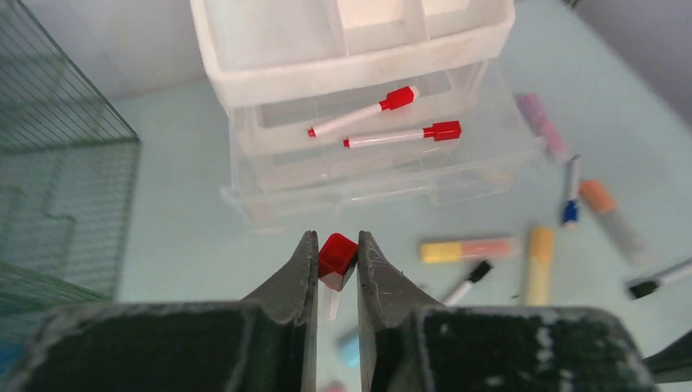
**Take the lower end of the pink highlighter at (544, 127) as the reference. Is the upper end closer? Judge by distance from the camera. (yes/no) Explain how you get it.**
Ends: upper (523, 92); lower (565, 162)
Axis, lower to upper (right, down, forward): (-0.21, -0.86, 0.46)
Result: no

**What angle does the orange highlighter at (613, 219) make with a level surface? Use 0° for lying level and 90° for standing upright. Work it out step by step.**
Ends: lower (644, 262); upper (584, 179)
Axis, upper to lower (right, down, forward): (0.36, 0.86, -0.36)
Up: (-0.01, -0.45, -0.89)
Result: 4 degrees

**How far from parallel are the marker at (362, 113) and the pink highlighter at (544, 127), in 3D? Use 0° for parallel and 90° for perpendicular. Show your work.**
Ends: right (418, 91); left (308, 135)
Axis, left to right (right, down, forward): (0.91, -0.39, 0.14)
Other ends: upper (523, 92); lower (565, 162)
Other axis, lower to upper: (-0.21, -0.86, 0.46)
Result: 78 degrees

